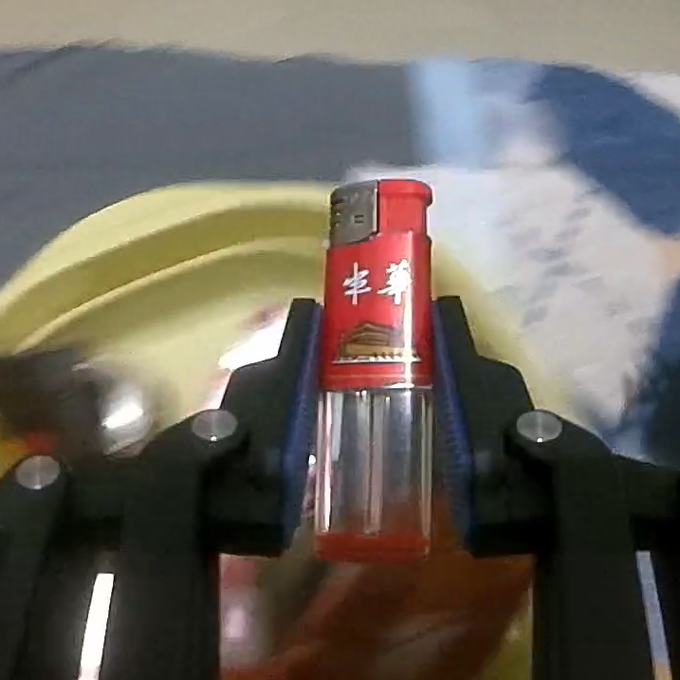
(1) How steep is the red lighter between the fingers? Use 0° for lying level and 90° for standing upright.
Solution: 12°
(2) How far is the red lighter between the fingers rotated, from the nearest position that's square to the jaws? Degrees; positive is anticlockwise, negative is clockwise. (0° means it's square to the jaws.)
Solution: -2
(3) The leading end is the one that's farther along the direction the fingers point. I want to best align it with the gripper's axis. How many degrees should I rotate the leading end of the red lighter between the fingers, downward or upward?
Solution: Turn it 52° down
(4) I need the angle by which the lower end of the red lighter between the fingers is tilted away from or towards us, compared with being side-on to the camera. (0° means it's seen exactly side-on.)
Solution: 4° towards
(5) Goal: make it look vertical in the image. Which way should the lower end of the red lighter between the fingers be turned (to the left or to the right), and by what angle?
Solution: Turn it 2° right
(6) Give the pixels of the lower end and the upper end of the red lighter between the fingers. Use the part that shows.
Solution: x=368, y=562 and x=380, y=179
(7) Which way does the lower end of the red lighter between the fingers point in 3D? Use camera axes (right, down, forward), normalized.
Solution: (-0.05, 0.99, -0.11)
